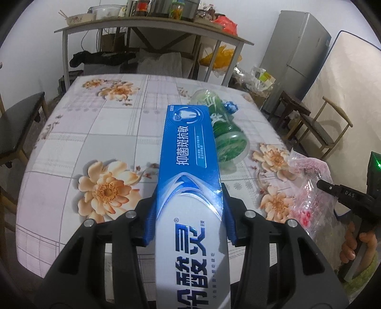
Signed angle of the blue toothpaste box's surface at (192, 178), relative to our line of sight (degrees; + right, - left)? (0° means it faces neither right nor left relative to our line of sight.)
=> 4
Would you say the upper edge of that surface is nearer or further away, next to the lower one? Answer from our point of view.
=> further away
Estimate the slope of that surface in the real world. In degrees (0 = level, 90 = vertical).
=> 13°
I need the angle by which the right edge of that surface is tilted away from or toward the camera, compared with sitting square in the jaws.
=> 2° away
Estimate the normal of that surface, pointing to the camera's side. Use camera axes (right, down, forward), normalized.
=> x=0.05, y=-0.58, z=-0.81
